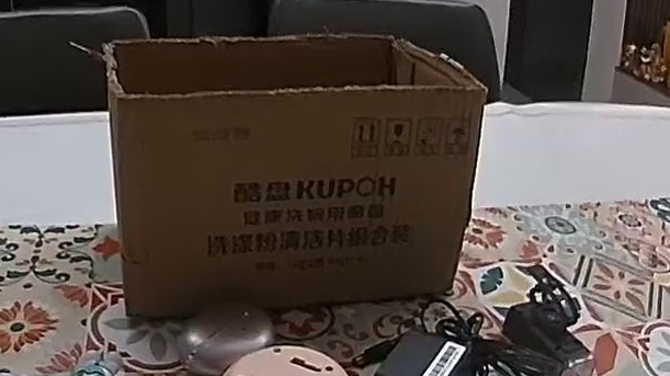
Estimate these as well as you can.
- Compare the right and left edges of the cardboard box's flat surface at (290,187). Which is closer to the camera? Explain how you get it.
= Normal (right, down, forward): (0.31, 0.43, -0.85)
Result: left
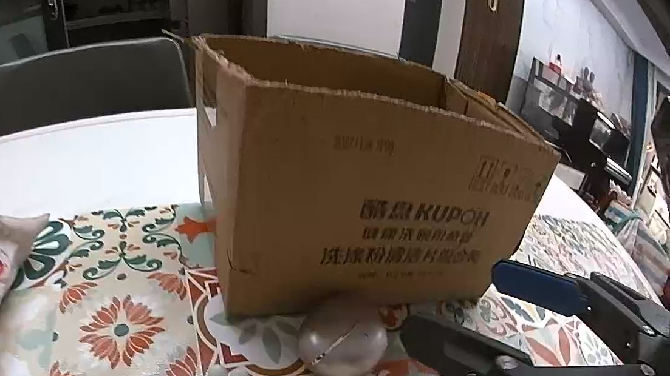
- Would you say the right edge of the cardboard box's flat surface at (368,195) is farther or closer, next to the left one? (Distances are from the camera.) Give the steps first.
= Normal (right, down, forward): (0.36, 0.53, -0.77)
Result: farther
